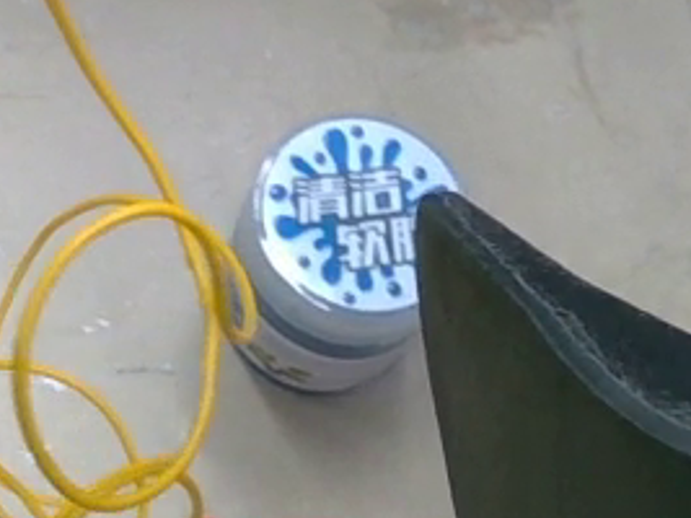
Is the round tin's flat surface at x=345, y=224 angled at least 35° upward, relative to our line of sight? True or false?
False
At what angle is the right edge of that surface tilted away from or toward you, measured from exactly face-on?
Away by 14°
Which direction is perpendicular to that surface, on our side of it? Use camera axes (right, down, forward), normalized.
[0.22, -0.37, -0.90]
